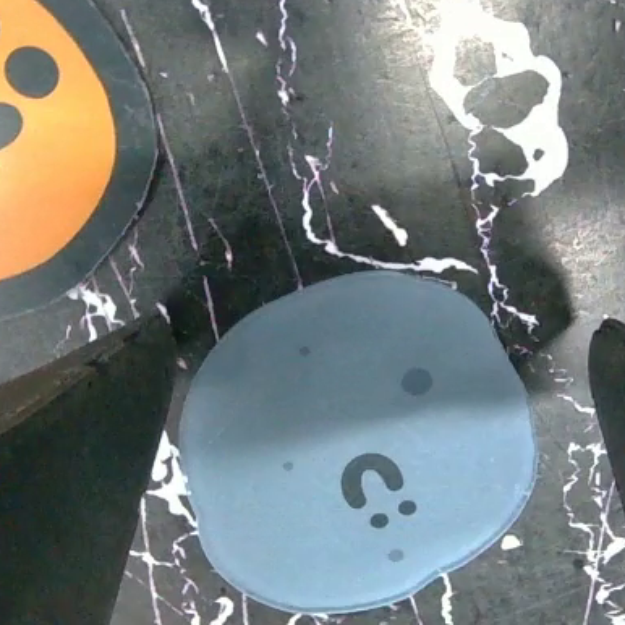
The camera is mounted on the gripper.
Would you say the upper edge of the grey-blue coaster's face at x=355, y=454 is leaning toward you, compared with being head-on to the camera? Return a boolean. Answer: True
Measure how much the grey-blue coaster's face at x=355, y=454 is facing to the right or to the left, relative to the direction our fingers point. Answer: 7 degrees right.
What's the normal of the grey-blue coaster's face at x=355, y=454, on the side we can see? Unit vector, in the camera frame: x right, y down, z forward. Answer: (0.00, 0.37, -0.93)
